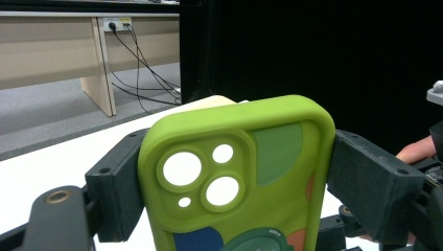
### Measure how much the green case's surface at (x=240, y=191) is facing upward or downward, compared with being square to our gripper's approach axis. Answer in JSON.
{"direction": "down", "degrees": 1}

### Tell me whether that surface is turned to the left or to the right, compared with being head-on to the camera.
right

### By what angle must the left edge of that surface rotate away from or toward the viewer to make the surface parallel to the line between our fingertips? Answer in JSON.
{"turn": "away", "degrees": 12}

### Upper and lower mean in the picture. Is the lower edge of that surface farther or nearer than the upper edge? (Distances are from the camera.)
farther

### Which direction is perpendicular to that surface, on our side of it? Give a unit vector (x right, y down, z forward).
[0.20, 0.33, -0.92]

